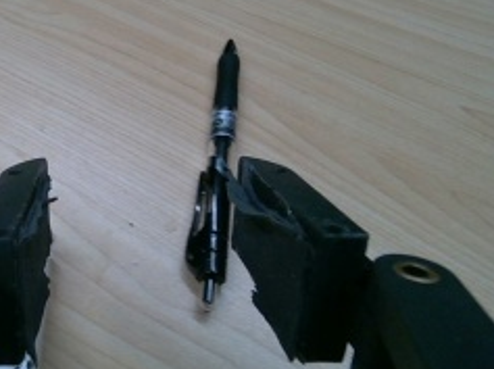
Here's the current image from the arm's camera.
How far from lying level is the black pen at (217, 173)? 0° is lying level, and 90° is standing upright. 2°
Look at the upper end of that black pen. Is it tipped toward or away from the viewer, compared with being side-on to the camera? away
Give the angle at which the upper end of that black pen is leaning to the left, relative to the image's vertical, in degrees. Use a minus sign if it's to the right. -7
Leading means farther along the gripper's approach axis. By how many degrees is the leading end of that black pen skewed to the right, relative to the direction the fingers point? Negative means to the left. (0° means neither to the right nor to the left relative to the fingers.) 17
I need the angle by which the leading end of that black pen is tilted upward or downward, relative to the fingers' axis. 38° up
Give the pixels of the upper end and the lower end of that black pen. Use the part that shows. (232, 40) and (200, 306)
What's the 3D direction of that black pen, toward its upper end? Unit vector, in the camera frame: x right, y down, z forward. x=0.07, y=-0.83, z=0.55
